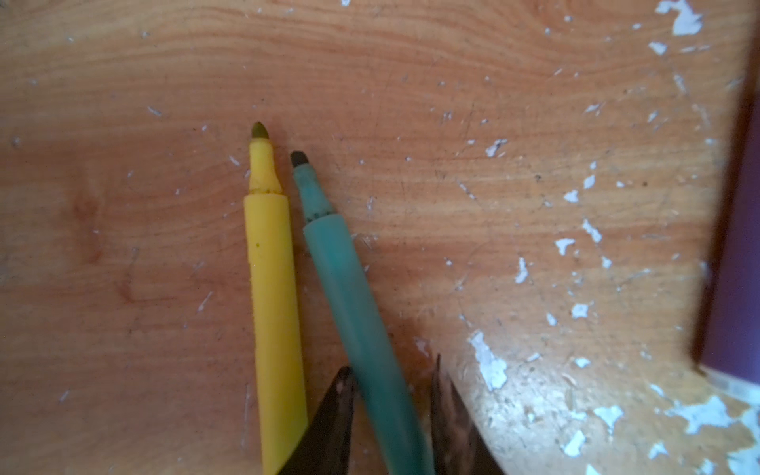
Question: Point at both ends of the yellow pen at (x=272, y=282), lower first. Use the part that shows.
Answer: (x=288, y=469) and (x=259, y=122)

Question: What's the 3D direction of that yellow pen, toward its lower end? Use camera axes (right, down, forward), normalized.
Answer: x=0.12, y=0.99, z=-0.05

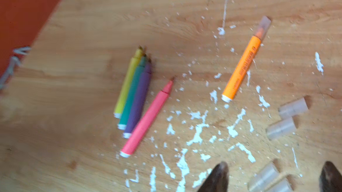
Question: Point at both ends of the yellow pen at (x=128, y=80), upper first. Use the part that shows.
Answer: (x=139, y=46) and (x=115, y=118)

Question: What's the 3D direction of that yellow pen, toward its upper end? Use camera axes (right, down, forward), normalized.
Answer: x=0.18, y=-0.95, z=0.26

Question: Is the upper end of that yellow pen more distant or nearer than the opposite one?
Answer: More distant.

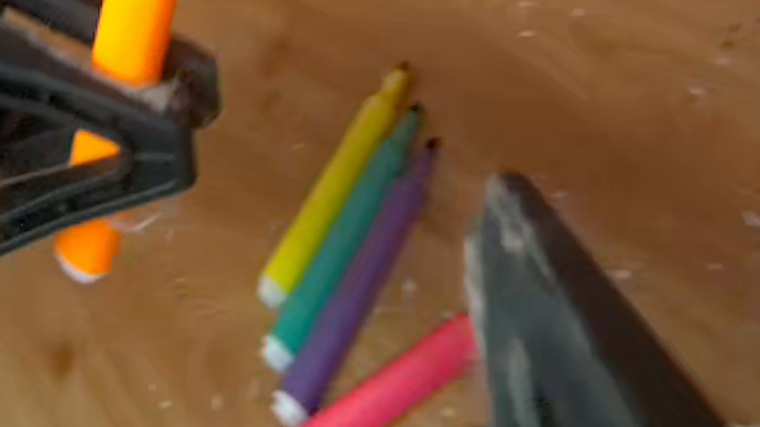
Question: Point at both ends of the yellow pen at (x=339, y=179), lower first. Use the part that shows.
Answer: (x=264, y=303) and (x=407, y=65)

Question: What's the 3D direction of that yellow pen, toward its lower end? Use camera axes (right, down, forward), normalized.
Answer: x=-0.52, y=0.77, z=-0.37

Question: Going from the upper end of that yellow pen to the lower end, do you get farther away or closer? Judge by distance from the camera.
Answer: Closer.

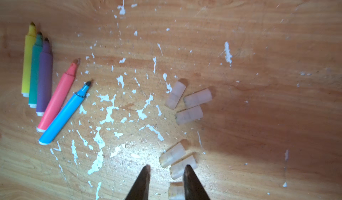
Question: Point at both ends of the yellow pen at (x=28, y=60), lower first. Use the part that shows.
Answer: (x=25, y=97) and (x=31, y=21)

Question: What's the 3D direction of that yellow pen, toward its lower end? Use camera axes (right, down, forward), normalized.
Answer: x=0.00, y=1.00, z=-0.10

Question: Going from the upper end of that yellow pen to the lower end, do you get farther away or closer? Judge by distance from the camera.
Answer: Closer.

